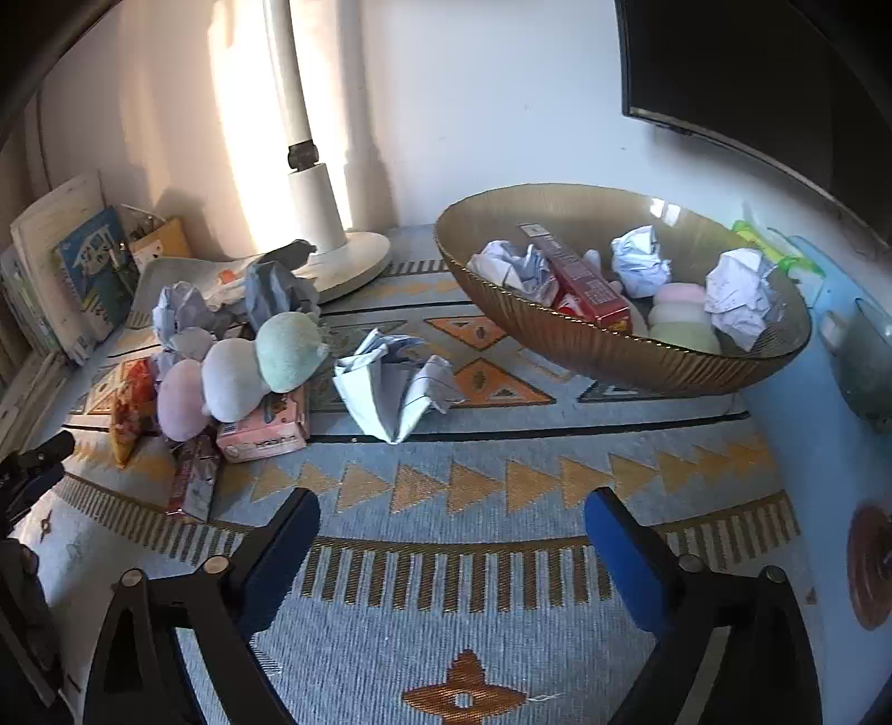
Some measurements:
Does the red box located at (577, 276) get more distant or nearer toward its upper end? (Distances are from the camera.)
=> more distant
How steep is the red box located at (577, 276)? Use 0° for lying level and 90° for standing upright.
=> 0 degrees
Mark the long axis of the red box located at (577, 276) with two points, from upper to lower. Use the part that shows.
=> (523, 221) and (628, 335)
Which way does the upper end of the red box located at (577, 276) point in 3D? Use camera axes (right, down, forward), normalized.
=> x=-0.13, y=-0.65, z=0.75
